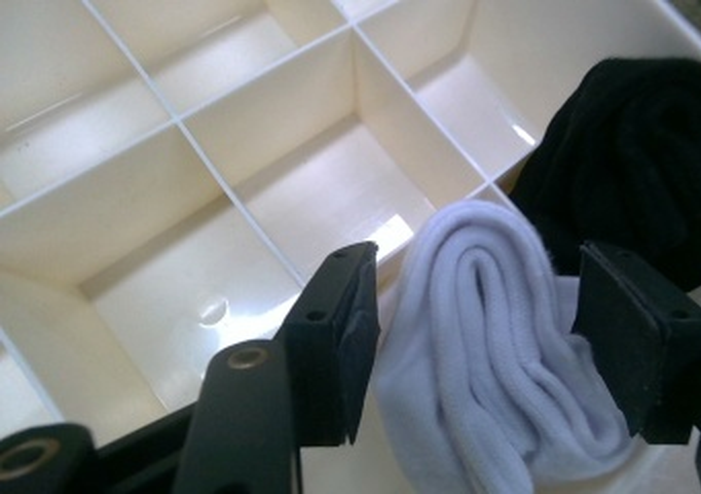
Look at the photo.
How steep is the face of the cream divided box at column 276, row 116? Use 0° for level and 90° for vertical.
87°

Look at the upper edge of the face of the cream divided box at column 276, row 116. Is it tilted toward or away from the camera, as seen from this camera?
toward the camera

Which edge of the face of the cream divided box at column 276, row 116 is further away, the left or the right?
the right edge

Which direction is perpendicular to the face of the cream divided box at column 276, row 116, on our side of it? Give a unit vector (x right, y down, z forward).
x=0.61, y=0.76, z=-0.24

